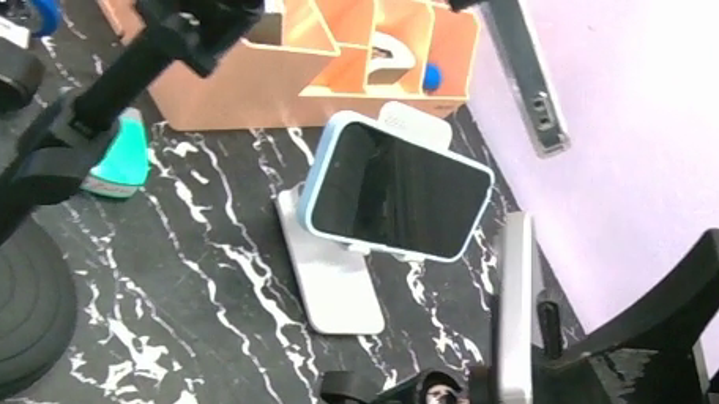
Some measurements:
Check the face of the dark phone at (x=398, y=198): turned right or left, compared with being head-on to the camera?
Right.
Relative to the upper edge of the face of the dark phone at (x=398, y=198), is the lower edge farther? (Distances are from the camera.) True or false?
True.
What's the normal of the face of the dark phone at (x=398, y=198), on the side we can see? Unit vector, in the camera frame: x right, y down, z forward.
(0.59, 0.37, -0.72)
